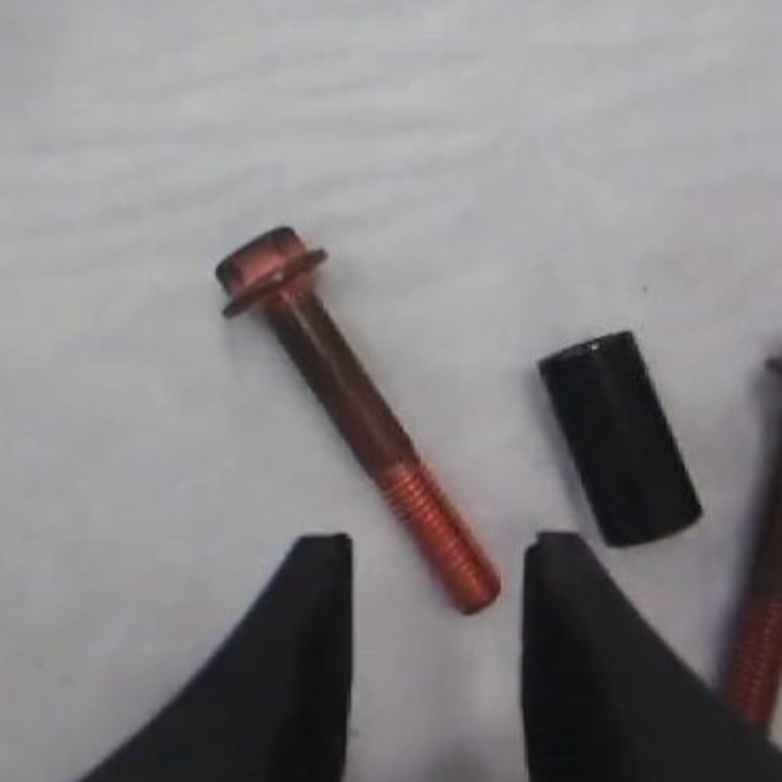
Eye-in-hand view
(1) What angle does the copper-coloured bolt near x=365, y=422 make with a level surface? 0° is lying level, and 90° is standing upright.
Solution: 4°.
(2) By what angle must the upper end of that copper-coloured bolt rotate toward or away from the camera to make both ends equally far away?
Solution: Turn it 6° away from the camera.
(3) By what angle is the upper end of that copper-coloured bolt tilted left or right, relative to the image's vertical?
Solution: 34° left.
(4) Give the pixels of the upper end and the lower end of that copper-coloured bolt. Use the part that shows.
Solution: x=245, y=245 and x=488, y=605
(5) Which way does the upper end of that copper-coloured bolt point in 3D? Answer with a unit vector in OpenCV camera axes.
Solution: x=-0.56, y=-0.82, z=-0.09
